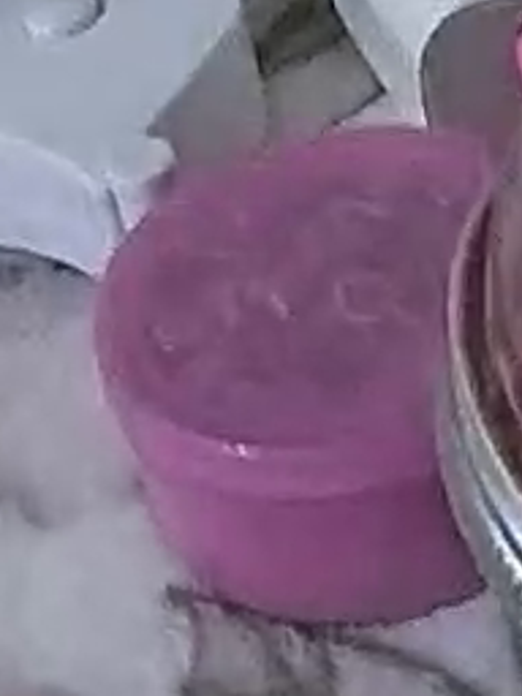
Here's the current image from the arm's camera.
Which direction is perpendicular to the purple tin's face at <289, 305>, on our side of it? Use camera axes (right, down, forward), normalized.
[-0.16, -0.70, -0.70]

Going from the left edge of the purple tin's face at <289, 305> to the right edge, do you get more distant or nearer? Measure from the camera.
nearer

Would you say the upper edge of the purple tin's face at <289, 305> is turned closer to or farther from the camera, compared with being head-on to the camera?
farther

